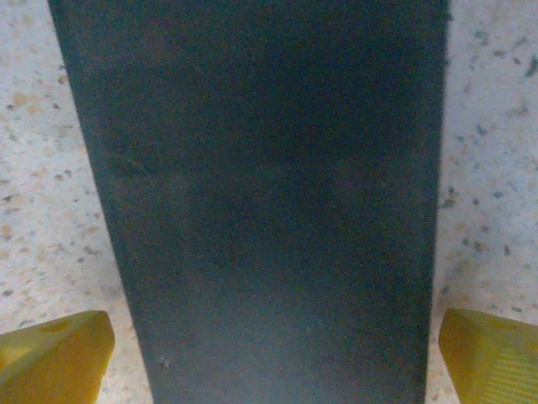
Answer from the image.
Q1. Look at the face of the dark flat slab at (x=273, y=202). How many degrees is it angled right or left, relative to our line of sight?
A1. 4 deg left

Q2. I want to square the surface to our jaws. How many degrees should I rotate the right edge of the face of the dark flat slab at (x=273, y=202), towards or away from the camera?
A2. Turn it 4 deg away from the camera

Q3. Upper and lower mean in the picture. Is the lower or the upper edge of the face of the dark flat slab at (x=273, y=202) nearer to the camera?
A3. The upper edge

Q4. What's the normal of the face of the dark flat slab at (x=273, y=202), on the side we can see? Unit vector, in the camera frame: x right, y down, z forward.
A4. (-0.08, 0.28, -0.96)

